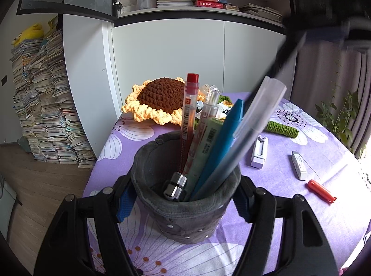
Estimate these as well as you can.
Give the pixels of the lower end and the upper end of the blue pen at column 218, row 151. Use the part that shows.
column 190, row 200 and column 242, row 100

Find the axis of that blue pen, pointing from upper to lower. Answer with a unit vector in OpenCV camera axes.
x=-0.37, y=0.87, z=0.32

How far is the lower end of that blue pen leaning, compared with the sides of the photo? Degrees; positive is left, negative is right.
27

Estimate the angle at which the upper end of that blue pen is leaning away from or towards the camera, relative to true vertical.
Away by 22°

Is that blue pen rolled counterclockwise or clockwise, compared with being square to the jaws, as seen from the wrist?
Clockwise

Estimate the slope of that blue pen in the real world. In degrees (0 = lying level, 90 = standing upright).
62°

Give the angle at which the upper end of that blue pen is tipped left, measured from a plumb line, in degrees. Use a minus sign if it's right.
-20

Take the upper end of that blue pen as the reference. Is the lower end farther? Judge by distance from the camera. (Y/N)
Y

